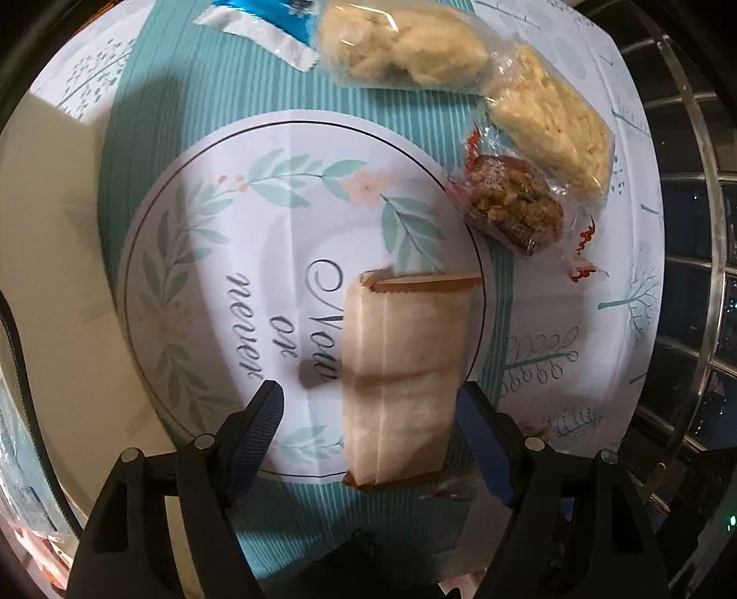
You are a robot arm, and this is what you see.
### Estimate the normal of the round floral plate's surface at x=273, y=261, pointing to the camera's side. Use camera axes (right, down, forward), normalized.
x=0.14, y=0.19, z=-0.97

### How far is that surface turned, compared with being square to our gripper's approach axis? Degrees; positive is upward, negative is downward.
2

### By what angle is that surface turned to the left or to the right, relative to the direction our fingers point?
7 degrees right.

